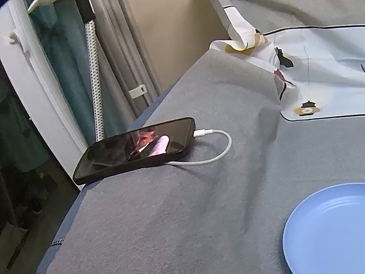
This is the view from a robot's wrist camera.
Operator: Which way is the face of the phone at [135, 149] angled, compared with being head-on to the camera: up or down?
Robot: up
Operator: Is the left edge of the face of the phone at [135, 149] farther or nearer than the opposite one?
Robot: farther
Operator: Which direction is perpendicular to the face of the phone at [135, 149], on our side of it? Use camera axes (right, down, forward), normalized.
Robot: (-0.27, -0.81, -0.52)
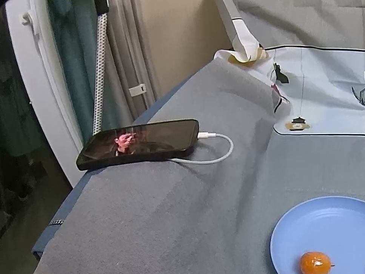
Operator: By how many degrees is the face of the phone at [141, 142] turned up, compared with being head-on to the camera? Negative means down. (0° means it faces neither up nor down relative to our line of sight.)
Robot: 59
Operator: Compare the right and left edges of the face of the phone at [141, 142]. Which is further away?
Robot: left
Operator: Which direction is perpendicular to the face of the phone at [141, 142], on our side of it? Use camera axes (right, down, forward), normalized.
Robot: (-0.14, -0.84, -0.52)
